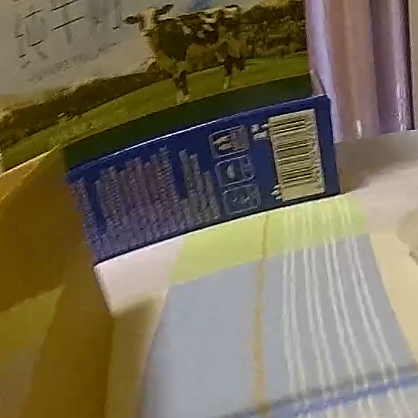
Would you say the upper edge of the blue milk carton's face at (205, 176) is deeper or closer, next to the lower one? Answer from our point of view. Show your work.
Normal (right, down, forward): [-0.06, 0.30, -0.95]
Result: closer

